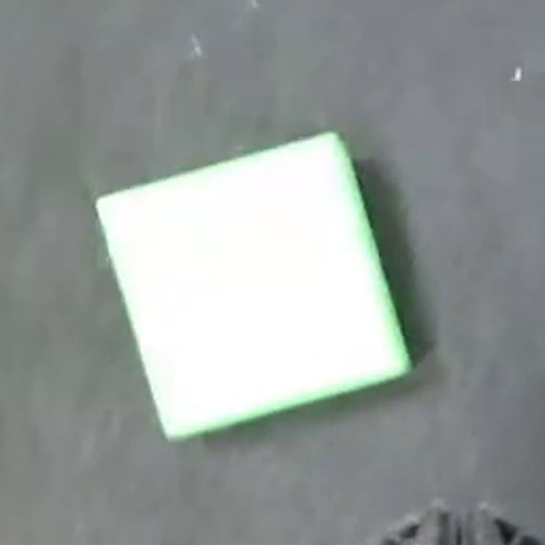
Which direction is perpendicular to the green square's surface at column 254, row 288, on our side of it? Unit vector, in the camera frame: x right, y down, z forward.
(-0.28, -0.14, -0.95)
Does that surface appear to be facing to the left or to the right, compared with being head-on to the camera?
to the left
